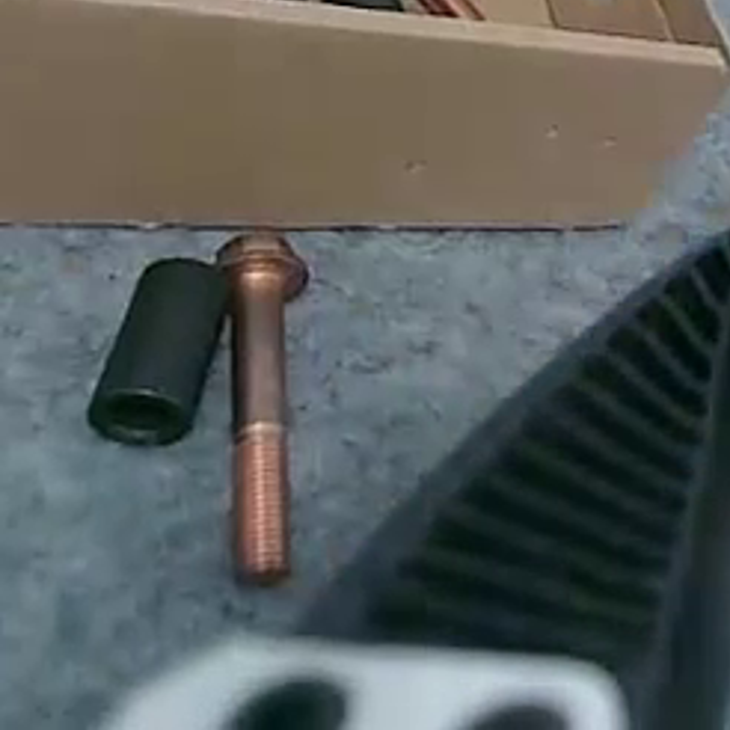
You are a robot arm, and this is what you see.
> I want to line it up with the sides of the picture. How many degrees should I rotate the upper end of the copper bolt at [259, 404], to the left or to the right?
0°
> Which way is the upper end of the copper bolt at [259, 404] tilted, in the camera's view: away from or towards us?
away
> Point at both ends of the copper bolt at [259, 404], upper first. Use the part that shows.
[259, 232] and [259, 585]
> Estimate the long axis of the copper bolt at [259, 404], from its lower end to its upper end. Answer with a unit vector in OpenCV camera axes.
x=-0.08, y=-0.88, z=0.46
